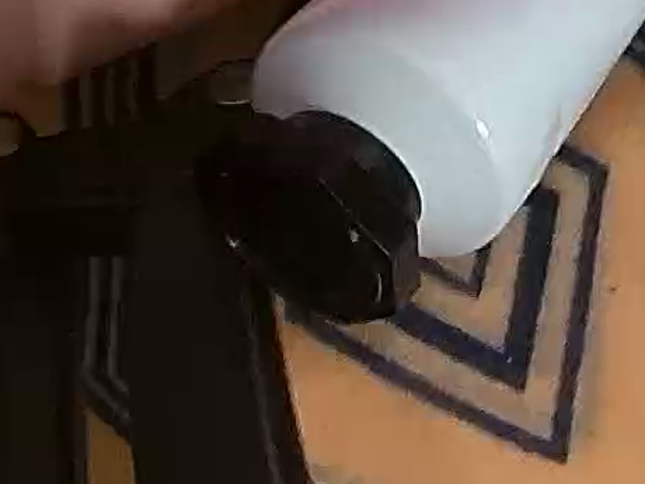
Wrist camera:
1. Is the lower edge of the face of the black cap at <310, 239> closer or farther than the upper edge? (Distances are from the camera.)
farther
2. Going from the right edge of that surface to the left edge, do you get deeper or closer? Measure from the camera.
deeper
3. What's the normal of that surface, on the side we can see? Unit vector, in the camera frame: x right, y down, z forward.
(-0.35, 0.60, -0.72)
